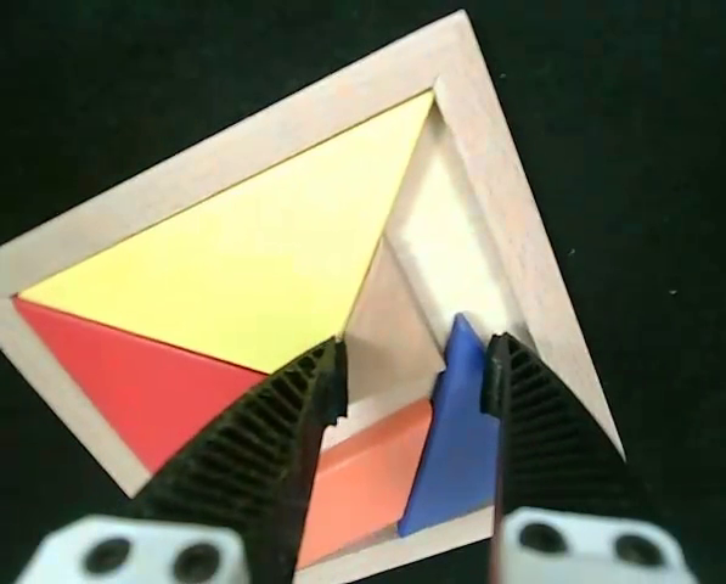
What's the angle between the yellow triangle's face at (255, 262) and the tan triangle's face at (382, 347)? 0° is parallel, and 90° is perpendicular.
2 degrees
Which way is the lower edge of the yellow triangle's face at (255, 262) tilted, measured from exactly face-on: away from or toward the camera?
Away from the camera
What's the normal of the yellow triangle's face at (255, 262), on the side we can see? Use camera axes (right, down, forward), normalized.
[-0.01, 0.45, -0.89]
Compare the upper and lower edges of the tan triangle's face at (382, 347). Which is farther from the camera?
The lower edge
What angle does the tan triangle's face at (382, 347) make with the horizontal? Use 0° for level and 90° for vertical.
1 degree
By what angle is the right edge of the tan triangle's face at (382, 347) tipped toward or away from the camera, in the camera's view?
0 degrees
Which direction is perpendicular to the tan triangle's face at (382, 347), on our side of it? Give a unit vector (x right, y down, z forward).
[-0.03, 0.45, -0.89]
